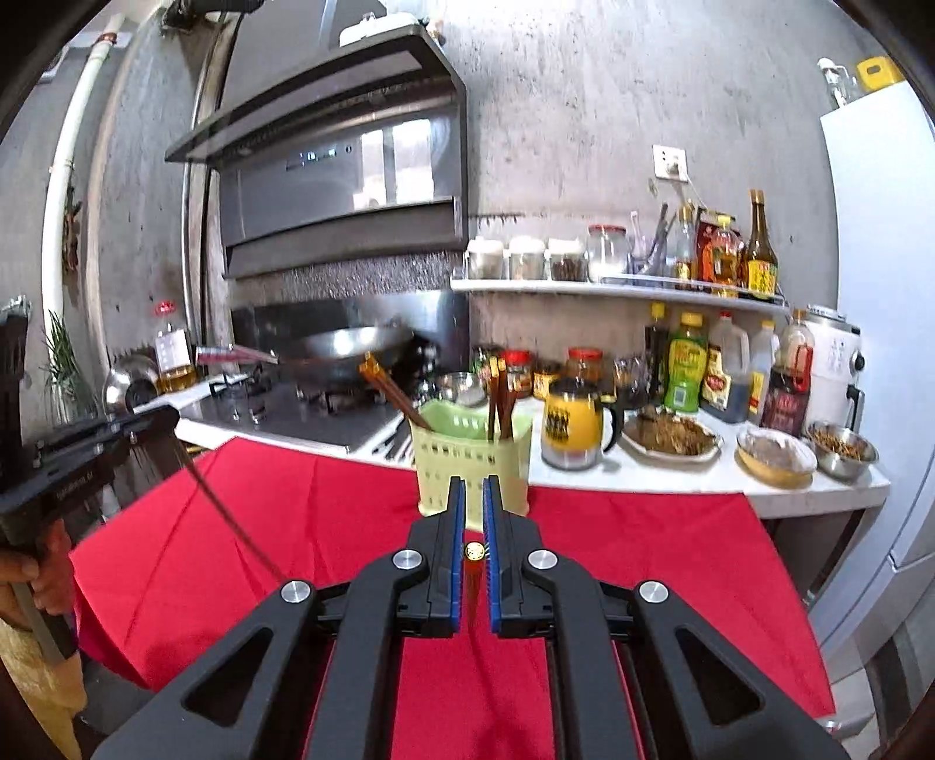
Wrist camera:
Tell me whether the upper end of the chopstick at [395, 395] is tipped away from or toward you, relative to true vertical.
toward
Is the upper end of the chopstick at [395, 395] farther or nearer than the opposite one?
nearer
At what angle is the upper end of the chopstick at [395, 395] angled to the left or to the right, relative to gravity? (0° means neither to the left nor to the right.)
left by 32°
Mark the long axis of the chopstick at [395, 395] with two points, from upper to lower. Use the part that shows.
[361, 358] and [429, 432]
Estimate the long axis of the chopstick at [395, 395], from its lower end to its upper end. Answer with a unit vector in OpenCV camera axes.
x=-0.45, y=-0.64, z=-0.63
